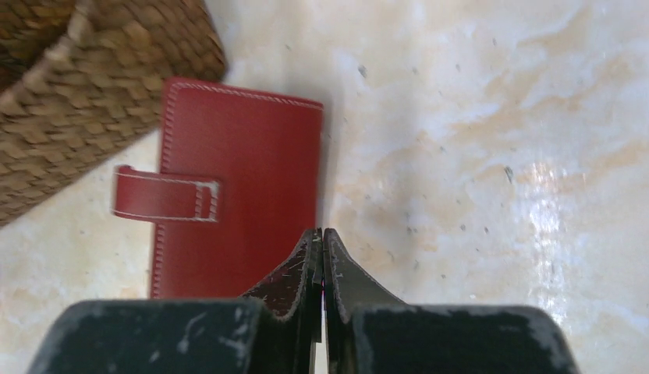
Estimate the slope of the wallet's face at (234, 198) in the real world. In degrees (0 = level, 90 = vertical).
39°
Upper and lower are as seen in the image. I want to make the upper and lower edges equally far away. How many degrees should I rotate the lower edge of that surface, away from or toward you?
turn it 10° toward me
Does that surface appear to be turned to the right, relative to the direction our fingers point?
yes
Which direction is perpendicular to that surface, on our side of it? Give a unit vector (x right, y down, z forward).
(0.32, 0.14, -0.94)
